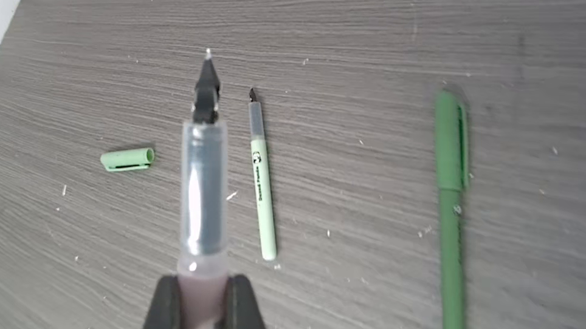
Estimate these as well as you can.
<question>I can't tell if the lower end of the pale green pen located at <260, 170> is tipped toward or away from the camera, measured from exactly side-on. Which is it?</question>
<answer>Toward.</answer>
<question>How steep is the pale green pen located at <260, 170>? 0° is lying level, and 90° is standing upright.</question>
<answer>1 deg.</answer>
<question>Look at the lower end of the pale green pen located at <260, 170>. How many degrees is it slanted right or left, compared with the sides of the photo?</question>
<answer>6 deg right.</answer>
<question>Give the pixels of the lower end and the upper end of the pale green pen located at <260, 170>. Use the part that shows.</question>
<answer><269, 260> and <252, 89></answer>
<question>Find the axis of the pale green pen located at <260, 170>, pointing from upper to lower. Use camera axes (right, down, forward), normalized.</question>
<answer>[0.12, 0.96, -0.25]</answer>
